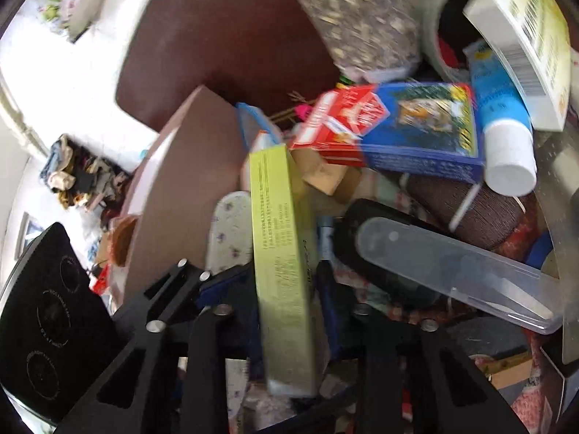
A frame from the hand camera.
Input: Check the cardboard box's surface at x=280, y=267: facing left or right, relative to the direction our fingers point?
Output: left
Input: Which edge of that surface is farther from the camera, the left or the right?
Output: the left edge
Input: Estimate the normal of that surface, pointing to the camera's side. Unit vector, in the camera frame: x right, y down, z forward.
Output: x=-0.29, y=-0.25, z=-0.92
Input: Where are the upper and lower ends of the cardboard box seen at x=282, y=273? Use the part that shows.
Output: x=271, y=145 and x=295, y=398
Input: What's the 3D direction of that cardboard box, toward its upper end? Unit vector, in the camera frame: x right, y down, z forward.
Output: x=-0.10, y=-0.95, z=0.30
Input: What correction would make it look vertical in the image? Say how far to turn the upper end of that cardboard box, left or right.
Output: turn it right by 5°
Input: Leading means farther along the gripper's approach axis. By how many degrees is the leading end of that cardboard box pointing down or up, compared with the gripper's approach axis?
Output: up by 55°
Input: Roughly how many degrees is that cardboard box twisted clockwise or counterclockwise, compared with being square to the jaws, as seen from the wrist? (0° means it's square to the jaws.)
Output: counterclockwise by 7°
